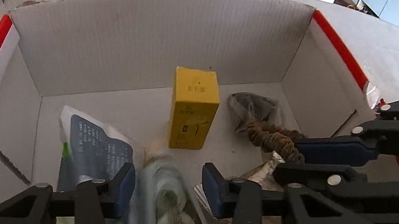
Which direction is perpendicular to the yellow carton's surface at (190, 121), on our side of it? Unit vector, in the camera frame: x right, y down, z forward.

x=0.07, y=0.81, z=-0.58

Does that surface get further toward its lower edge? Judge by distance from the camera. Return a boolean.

True

